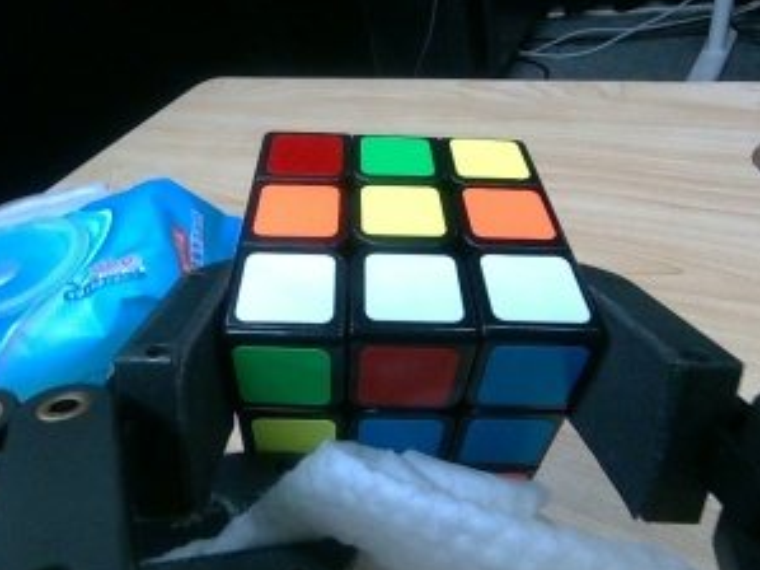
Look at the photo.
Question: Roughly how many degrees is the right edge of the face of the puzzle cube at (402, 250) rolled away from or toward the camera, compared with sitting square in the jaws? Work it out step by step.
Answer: Normal (right, down, forward): x=0.10, y=-0.64, z=-0.76
Line between the fingertips: x=1.00, y=0.01, z=0.08
Result: 2° away

